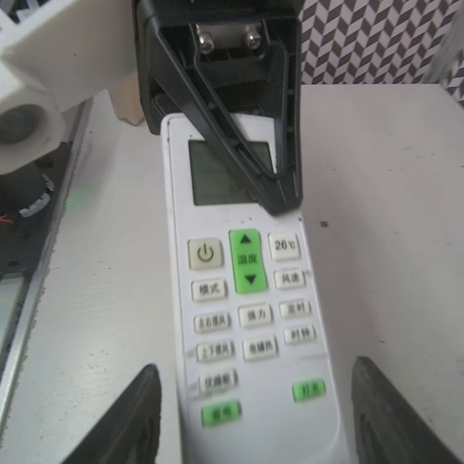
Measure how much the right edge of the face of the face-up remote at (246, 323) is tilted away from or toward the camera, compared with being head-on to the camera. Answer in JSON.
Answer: {"direction": "away", "degrees": 13}
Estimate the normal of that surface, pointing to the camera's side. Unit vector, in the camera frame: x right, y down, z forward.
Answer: [0.17, -0.29, -0.94]
